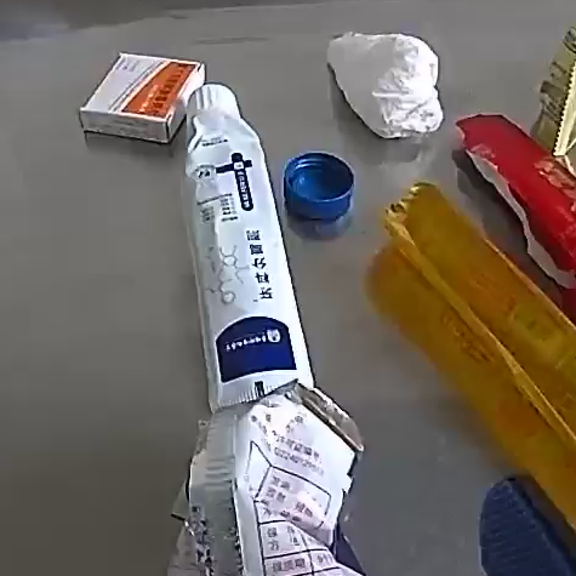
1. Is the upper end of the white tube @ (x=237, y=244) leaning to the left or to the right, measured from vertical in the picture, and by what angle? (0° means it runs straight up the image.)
8° left
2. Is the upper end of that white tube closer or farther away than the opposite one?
farther away
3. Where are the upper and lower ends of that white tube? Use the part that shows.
(x=213, y=84) and (x=259, y=405)
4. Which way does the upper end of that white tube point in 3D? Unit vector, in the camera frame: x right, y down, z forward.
[-0.15, -0.83, 0.53]
